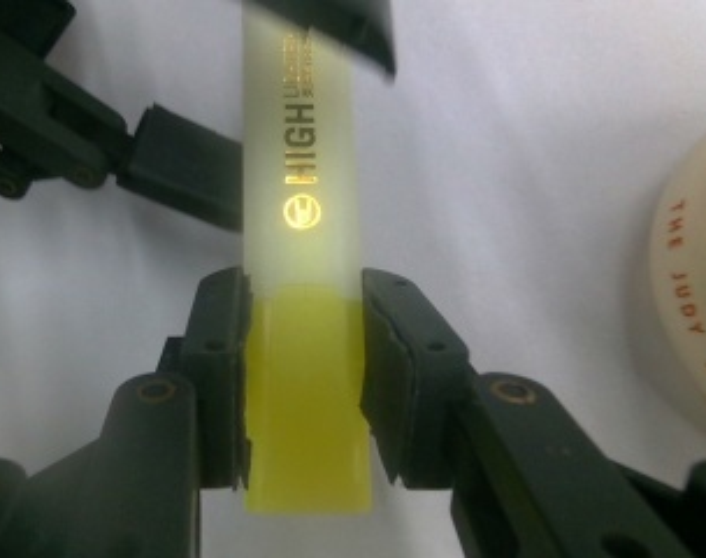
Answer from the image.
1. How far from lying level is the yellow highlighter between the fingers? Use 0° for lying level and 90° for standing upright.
4°
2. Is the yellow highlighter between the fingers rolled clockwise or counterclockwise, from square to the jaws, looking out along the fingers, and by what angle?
0°
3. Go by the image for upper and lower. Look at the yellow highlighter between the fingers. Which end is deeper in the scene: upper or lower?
upper
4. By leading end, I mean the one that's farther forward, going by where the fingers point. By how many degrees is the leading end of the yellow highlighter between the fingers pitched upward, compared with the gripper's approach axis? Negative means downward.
62
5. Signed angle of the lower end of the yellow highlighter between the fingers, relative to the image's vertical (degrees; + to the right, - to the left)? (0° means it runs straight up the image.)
1
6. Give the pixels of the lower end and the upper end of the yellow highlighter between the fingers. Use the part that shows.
(306, 513) and (300, 1)
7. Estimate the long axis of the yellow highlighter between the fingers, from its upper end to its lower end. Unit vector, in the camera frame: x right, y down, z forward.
x=0.03, y=0.98, z=-0.17
